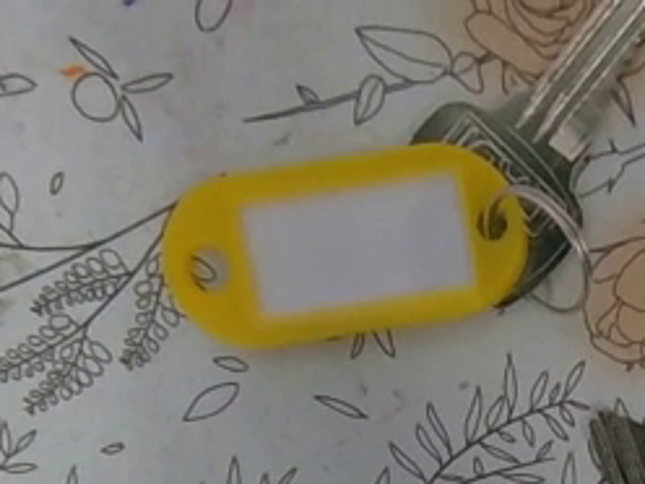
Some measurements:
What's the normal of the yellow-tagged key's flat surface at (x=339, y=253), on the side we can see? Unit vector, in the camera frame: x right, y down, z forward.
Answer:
x=-0.37, y=-0.09, z=-0.92
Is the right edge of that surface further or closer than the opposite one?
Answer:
Closer
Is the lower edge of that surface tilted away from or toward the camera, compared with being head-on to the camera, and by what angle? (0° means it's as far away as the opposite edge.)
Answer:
Toward by 5 degrees
